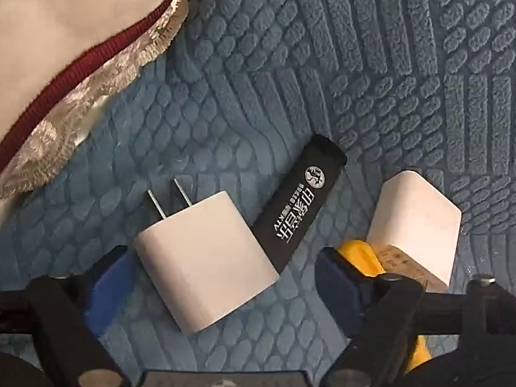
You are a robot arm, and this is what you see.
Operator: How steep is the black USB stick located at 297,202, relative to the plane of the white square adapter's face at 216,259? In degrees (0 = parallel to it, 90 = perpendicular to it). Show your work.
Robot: Ends: upper 331,140; lower 261,262
Axis, lower to upper (right, down, forward): (0.46, -0.72, 0.52)
Other normal: (0.42, -0.38, -0.82)
Result: 2 deg
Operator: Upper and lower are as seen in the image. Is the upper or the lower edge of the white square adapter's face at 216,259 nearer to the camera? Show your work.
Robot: Normal (right, down, forward): (0.42, -0.38, -0.82)
Result: Lower
